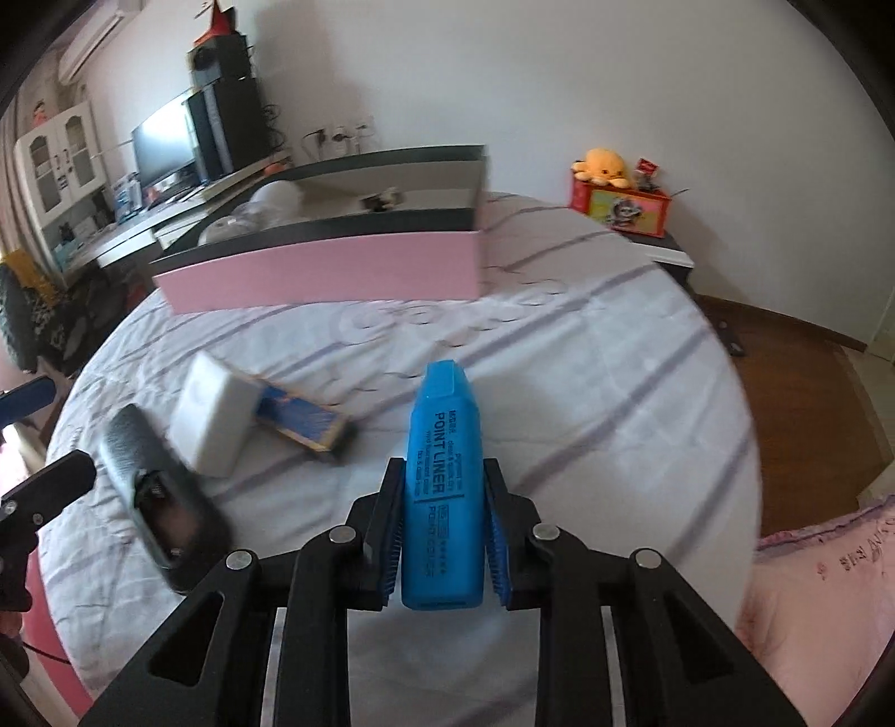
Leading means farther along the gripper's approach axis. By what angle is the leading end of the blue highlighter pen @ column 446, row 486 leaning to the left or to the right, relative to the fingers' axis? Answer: right by 1 deg
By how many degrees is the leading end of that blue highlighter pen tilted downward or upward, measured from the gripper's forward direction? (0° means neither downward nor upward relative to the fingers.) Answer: up by 30 deg
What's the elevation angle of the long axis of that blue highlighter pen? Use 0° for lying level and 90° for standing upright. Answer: 3 deg
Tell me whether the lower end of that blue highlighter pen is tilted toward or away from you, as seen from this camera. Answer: toward
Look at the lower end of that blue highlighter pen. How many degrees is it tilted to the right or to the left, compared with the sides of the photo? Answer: left by 1 deg
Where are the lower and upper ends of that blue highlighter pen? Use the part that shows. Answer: column 444, row 610 and column 447, row 360
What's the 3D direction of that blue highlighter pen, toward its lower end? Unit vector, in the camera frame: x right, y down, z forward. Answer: (-0.01, 0.66, -0.75)
